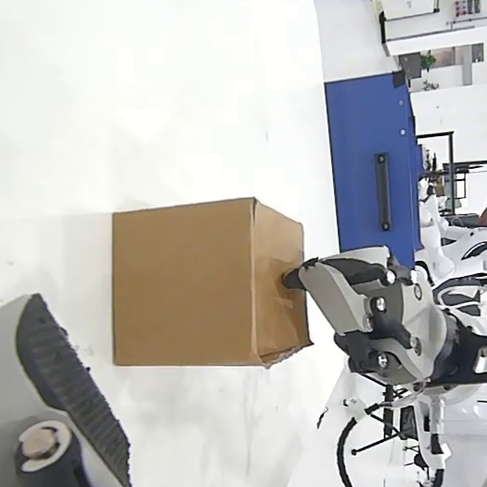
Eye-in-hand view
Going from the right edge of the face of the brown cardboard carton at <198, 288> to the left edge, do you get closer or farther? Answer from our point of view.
farther
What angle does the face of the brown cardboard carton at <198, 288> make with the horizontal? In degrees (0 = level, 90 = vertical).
87 degrees
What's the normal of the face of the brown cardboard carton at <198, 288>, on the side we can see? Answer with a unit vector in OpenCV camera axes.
(-0.35, -0.12, -0.93)
